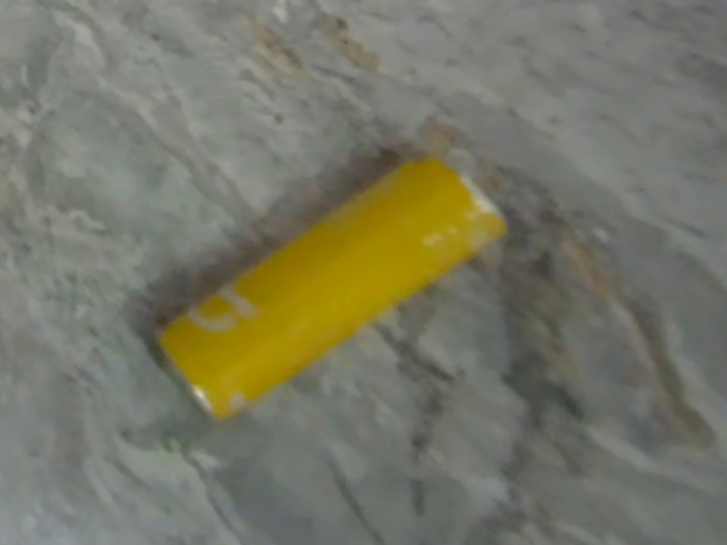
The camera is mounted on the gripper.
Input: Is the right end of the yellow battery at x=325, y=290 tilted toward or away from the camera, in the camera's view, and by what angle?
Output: Away from the camera by 10 degrees
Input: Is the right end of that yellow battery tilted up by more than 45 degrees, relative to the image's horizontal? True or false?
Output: False
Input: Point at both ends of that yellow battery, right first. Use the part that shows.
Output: x=476, y=189 and x=186, y=384
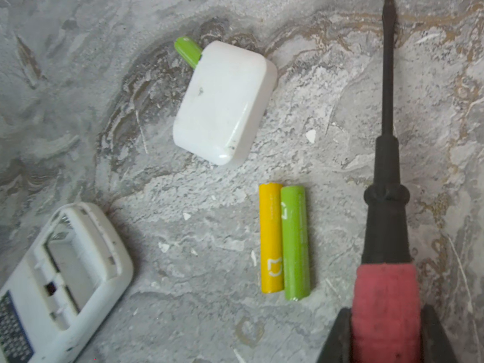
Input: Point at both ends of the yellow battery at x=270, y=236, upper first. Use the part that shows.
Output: x=268, y=183 and x=272, y=292
